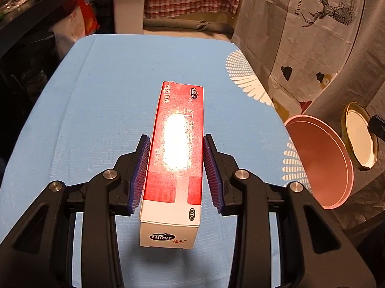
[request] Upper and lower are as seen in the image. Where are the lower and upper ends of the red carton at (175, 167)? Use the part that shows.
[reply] (166, 249) and (183, 83)
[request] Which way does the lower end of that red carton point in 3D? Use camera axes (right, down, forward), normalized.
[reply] [-0.04, 0.89, -0.45]
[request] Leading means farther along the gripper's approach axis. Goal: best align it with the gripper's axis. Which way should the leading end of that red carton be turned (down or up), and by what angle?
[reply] turn it down by 32 degrees
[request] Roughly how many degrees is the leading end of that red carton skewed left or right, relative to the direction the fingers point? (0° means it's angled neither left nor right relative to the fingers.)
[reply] right by 6 degrees
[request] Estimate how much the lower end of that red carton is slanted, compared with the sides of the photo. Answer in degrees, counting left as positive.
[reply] 6
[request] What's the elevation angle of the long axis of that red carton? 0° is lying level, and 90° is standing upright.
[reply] 5 degrees
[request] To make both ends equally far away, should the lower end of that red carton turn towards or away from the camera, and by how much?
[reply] turn it away from the camera by 24 degrees
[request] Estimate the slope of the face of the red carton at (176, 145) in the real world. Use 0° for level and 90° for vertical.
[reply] 6 degrees
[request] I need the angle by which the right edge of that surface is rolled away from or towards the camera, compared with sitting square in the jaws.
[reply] away from the camera by 5 degrees
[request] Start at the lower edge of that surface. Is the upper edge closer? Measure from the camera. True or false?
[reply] false
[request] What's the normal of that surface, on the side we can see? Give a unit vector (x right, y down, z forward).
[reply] [0.18, -0.43, -0.89]
